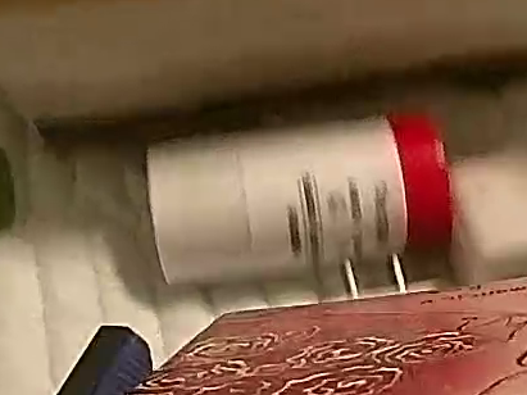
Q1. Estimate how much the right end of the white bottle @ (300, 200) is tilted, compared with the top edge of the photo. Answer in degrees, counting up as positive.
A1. 9

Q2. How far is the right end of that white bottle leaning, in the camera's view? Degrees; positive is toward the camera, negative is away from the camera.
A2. -3

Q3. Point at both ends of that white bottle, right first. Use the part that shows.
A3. (449, 176) and (152, 223)

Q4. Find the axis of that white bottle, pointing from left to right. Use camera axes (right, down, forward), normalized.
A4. [0.99, -0.15, 0.00]

